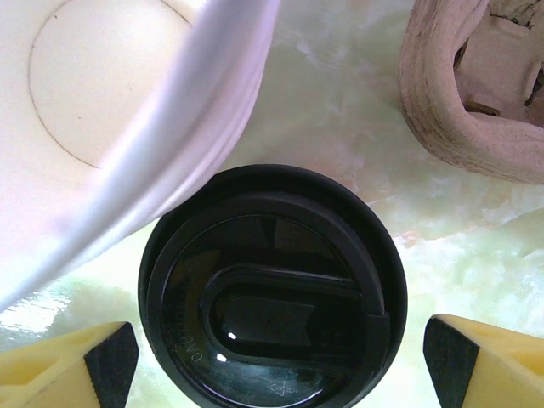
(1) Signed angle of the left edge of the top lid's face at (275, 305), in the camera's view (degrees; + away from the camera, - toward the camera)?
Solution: 5
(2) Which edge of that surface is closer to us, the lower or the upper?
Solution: Upper.
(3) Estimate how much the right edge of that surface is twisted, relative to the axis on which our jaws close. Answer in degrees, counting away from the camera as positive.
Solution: -5
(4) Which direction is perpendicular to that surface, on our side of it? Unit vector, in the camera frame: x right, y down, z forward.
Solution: x=-0.10, y=0.12, z=-0.99
